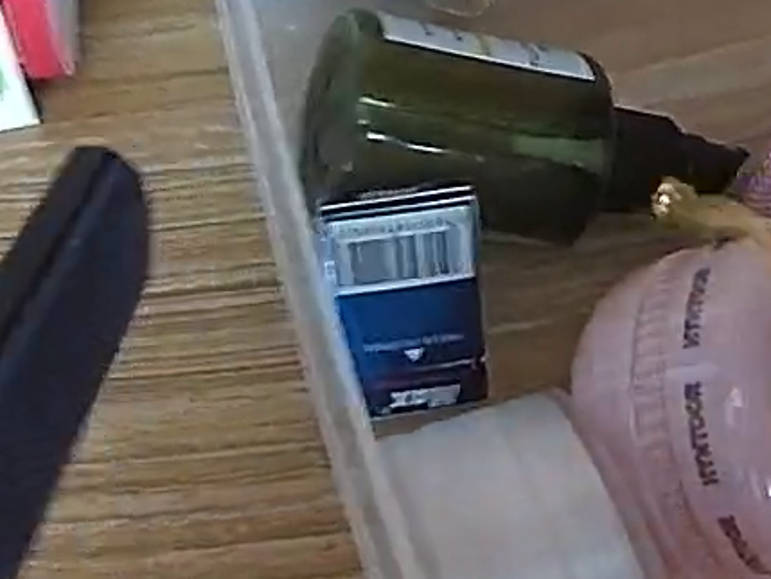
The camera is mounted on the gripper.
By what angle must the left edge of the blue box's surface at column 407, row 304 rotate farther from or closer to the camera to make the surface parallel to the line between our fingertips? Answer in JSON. {"turn": "farther", "degrees": 12}
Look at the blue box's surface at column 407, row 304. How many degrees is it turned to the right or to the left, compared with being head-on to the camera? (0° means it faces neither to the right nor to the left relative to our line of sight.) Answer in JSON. {"direction": "right", "degrees": 9}
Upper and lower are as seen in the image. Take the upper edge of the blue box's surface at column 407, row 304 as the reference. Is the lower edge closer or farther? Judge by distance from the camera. Farther.
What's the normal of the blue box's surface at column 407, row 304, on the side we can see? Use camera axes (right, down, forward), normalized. [0.12, 0.49, -0.86]
